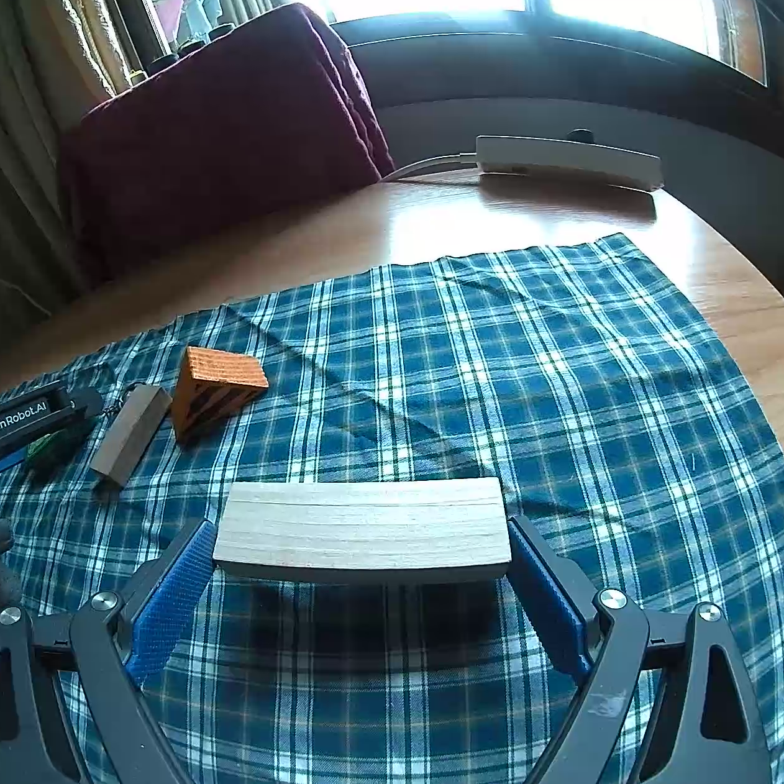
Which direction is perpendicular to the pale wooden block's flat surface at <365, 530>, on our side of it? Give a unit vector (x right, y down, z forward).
[-0.05, -0.72, -0.69]

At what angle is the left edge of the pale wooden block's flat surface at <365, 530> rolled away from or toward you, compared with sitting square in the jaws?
7 degrees away

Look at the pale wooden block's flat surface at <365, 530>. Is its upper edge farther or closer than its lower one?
farther

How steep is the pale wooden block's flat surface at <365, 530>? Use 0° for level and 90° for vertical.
9 degrees

